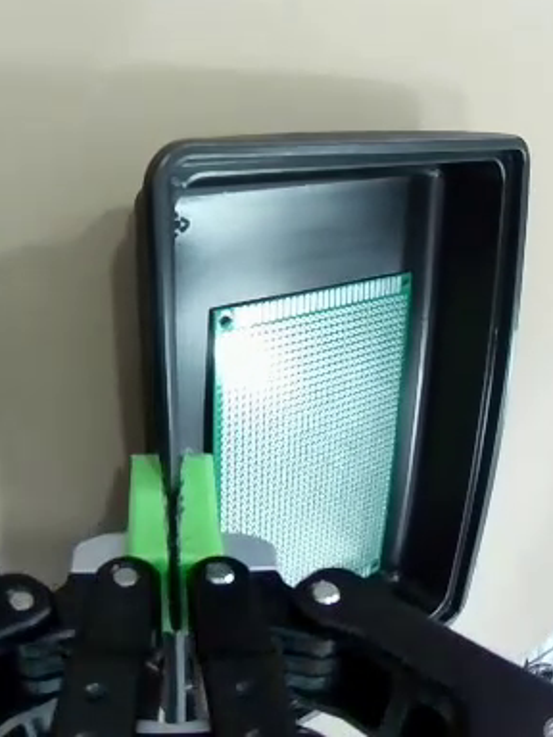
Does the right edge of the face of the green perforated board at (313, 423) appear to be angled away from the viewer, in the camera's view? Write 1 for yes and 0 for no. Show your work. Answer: Normal (right, down, forward): [0.59, 0.34, -0.73]
Result: 1
